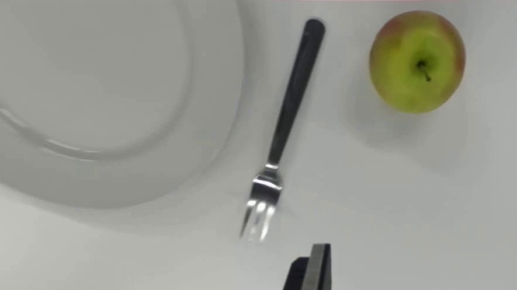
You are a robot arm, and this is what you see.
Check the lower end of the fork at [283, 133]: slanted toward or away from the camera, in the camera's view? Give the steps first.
Ends: lower [251, 240]; upper [317, 19]
Axis, upper to lower (right, down, forward): [-0.27, 0.92, 0.27]
Result: away
